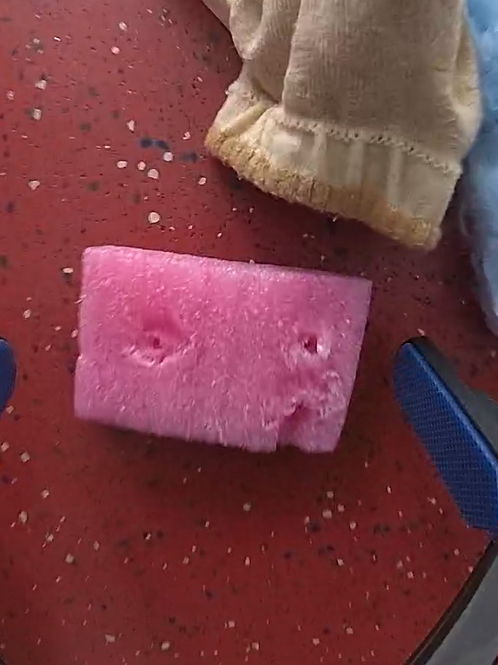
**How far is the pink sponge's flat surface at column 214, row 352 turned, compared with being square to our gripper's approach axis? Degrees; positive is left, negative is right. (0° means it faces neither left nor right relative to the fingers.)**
8

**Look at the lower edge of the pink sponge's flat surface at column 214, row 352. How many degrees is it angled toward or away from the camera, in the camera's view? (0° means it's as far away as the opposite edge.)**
17 deg away from the camera

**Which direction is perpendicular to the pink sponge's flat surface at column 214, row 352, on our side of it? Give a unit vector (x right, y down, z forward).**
[-0.02, 0.25, -0.97]

